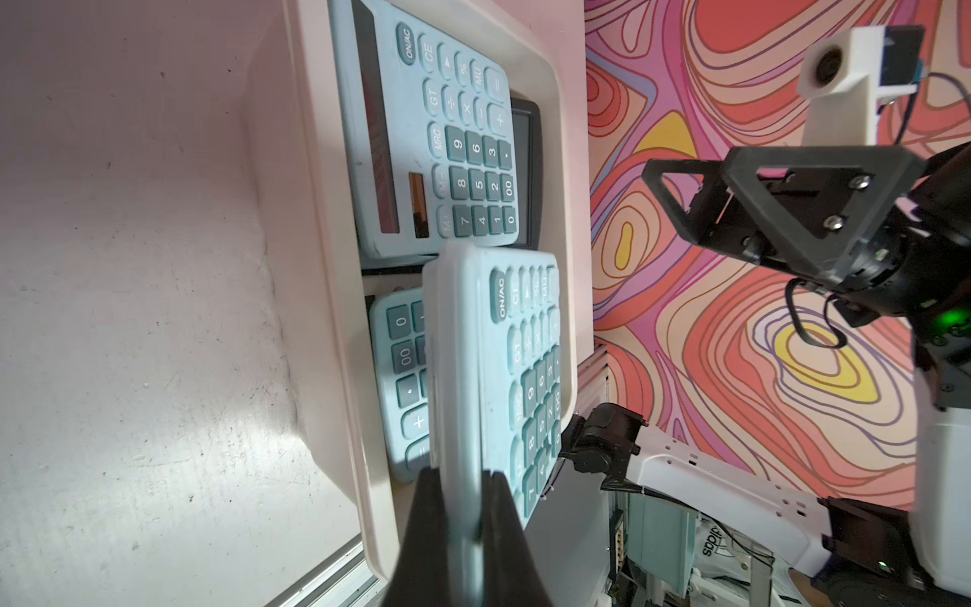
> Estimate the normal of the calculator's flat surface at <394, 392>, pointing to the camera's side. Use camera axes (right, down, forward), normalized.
x=0.59, y=0.11, z=-0.80
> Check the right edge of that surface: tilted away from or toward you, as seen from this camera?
away
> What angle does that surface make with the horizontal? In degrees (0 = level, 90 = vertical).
15 deg
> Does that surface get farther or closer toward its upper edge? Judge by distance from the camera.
closer
